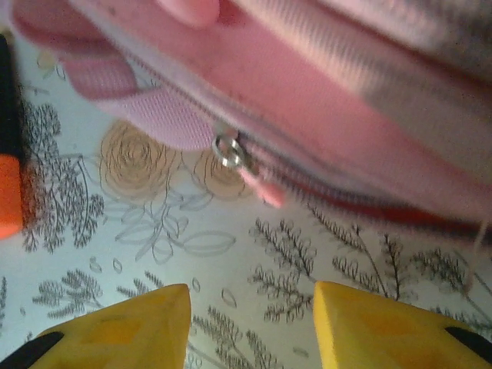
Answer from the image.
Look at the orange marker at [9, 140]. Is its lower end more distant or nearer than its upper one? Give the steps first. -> Ends: lower [11, 237]; upper [7, 36]
Axis, upper to lower (right, down, forward): (0.27, 0.91, -0.33)
Result: Nearer.
